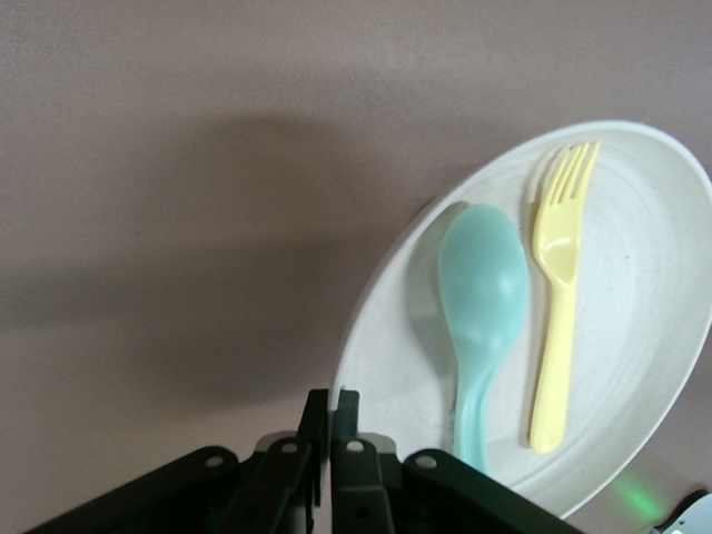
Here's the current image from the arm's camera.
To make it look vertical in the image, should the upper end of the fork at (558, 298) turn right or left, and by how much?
Turn it 2 degrees left.
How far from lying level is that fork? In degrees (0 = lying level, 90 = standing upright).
3 degrees.
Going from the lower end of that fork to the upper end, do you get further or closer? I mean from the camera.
Closer.
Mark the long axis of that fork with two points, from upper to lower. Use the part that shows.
(563, 143) and (552, 456)
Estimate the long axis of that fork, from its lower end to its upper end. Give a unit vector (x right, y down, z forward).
x=-0.16, y=-0.91, z=-0.39
